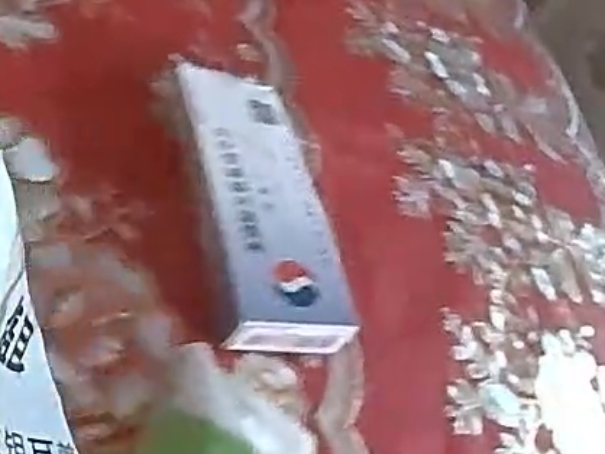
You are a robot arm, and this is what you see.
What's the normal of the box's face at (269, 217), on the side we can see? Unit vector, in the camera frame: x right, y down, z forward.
[0.52, -0.56, -0.64]
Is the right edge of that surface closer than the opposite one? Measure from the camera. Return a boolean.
False
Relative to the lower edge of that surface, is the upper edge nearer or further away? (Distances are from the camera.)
Further away.
